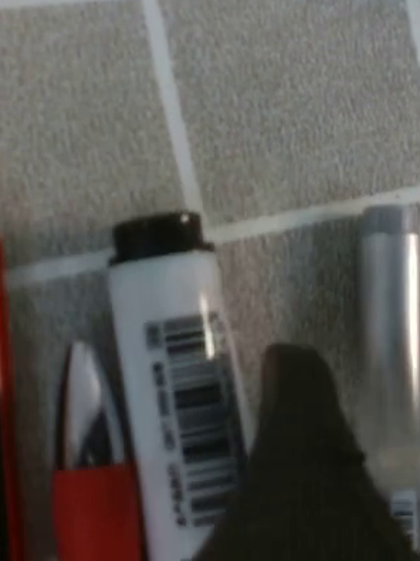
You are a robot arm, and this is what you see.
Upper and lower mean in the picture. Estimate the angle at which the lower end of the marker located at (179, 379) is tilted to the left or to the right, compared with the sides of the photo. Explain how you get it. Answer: Ends: lower (198, 559); upper (161, 214)
Result: To the right by 6°
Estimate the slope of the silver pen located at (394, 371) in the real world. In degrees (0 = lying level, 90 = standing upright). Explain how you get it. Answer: Ends: upper (389, 206); lower (400, 548)
Axis, lower to upper (right, down, forward): x=0.00, y=-1.00, z=0.09
Up: x=0.33, y=-0.10, z=-0.94
Result: 1°
